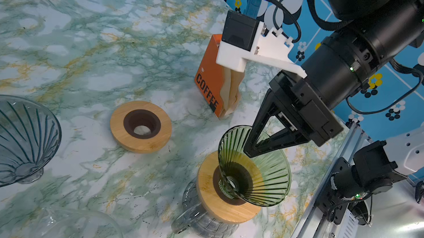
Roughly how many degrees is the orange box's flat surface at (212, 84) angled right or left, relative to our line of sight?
51 degrees left

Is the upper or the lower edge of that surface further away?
lower

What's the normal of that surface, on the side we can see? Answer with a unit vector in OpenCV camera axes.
(-0.77, 0.22, -0.59)

